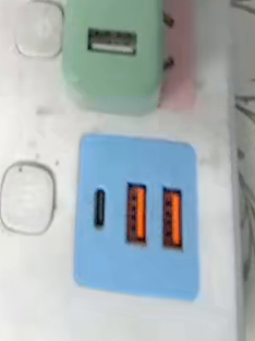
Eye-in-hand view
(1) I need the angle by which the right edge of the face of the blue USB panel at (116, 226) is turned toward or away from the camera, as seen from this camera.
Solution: 2 degrees away from the camera
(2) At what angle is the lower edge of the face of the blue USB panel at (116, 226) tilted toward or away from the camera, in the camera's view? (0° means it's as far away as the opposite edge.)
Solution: 3 degrees away from the camera
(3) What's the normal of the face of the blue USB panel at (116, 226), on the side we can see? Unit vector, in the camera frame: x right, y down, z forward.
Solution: [0.04, 0.00, -1.00]
